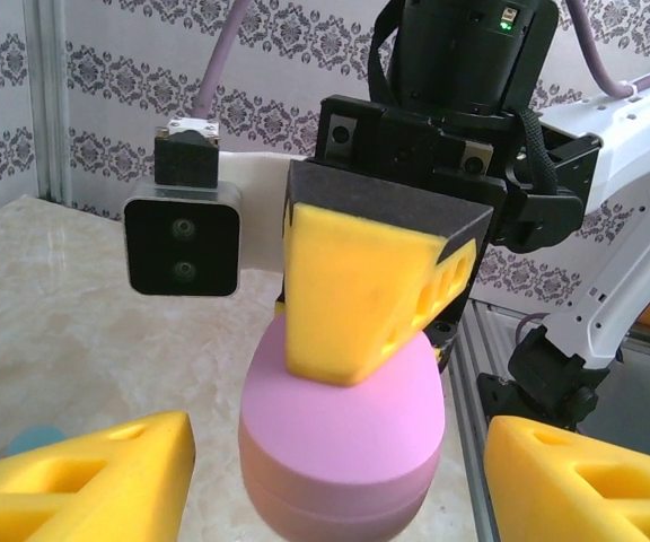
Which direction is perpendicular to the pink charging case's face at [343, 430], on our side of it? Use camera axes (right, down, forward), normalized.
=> (0.06, -0.81, -0.58)
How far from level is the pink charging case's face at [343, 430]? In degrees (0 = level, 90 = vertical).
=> 11°
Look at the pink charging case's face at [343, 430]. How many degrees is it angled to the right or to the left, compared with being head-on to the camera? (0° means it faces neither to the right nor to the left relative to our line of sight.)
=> right by 6°
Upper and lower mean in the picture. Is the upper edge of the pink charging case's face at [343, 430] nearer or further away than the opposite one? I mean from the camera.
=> further away
